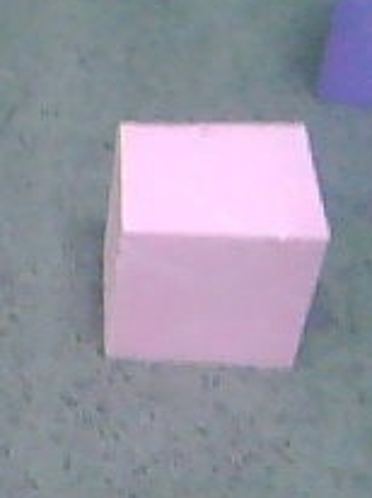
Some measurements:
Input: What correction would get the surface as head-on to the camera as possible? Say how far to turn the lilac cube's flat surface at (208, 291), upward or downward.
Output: turn it upward by 42 deg
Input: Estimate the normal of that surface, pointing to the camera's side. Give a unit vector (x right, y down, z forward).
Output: [0.03, 0.65, -0.76]
